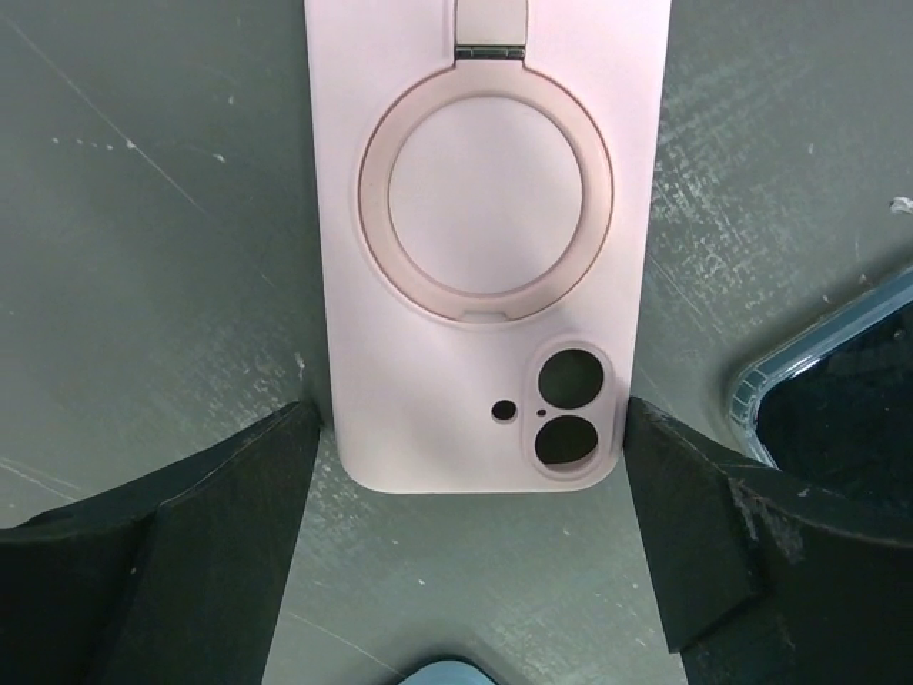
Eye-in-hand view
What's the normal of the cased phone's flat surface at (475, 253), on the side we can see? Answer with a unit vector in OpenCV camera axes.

(0.02, 0.32, -0.95)

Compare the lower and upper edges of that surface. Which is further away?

Lower.

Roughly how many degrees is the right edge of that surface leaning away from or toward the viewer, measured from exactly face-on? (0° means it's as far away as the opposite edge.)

3° away.

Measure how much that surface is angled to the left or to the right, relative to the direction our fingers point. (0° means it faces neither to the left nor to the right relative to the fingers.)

3° right.

